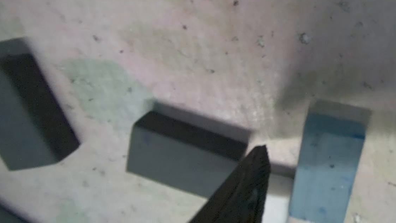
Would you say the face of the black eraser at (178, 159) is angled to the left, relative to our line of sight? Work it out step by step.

Normal (right, down, forward): [-0.47, 0.53, -0.71]
Result: yep

